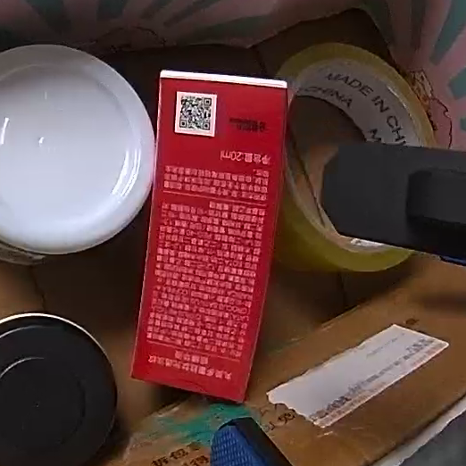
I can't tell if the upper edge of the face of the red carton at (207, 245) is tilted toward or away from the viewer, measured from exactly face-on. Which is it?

toward the viewer

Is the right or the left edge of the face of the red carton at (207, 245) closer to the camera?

the right edge

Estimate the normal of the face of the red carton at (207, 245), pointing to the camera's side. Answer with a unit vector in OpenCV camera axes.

x=-0.11, y=0.14, z=-0.98

